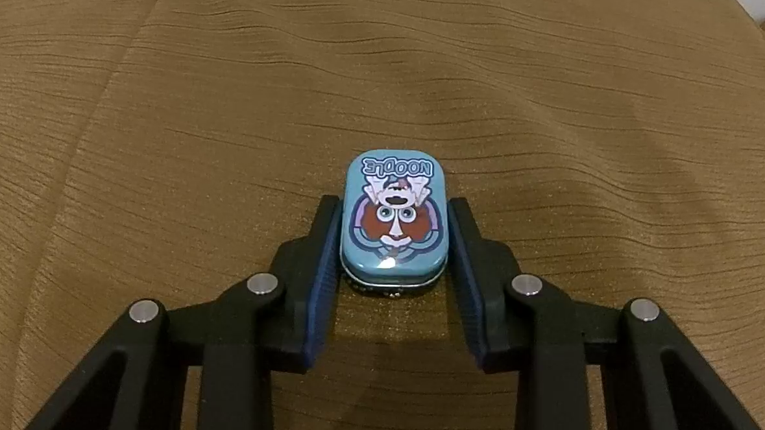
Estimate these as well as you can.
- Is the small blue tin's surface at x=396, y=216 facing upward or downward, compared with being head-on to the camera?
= Up.
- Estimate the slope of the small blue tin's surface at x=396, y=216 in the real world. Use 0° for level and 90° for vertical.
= 4 deg.
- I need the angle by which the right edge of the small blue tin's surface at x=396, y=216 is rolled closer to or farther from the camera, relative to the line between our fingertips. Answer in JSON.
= {"direction": "none", "degrees": 0}
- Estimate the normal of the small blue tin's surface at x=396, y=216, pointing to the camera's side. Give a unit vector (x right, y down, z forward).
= x=-0.02, y=-0.36, z=-0.93
